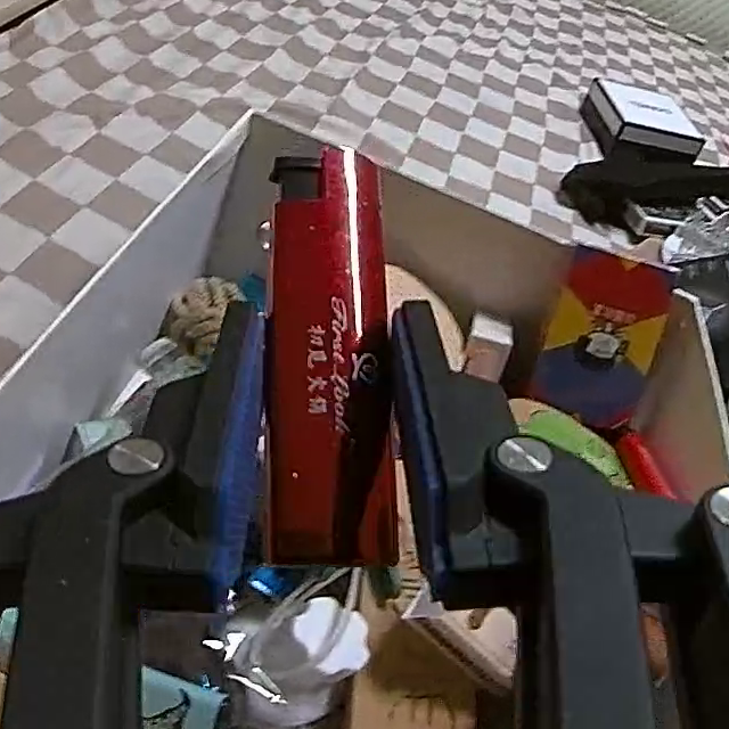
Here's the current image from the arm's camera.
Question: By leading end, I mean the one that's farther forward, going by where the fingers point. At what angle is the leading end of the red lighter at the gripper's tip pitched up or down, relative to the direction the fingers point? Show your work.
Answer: Ends: upper (327, 148); lower (333, 566)
Axis, lower to upper (right, down, forward): [-0.03, -0.96, 0.26]
Fingers: [-0.07, -0.55, 0.83]
Result: 42° up

